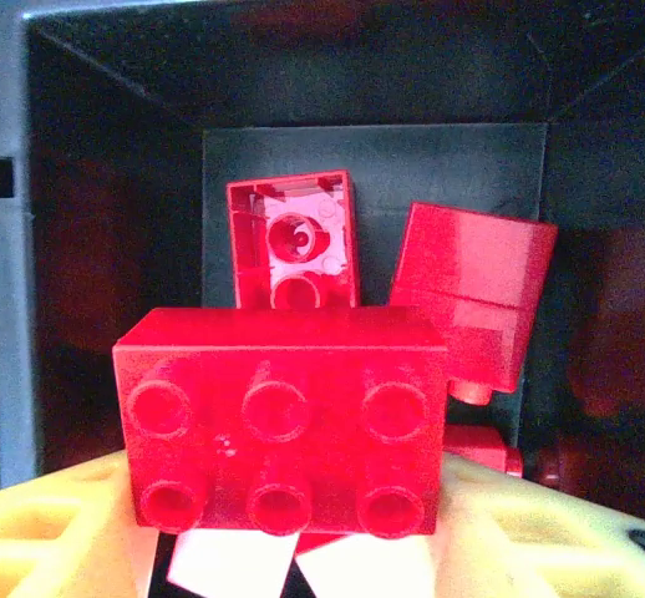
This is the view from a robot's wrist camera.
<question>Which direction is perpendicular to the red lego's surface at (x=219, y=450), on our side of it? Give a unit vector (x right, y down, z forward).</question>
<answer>(0.02, 0.27, -0.96)</answer>
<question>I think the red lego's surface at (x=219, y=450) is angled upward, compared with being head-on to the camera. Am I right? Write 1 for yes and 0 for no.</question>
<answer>0</answer>
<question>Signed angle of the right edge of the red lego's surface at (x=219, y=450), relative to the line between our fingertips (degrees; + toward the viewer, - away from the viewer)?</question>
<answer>4</answer>
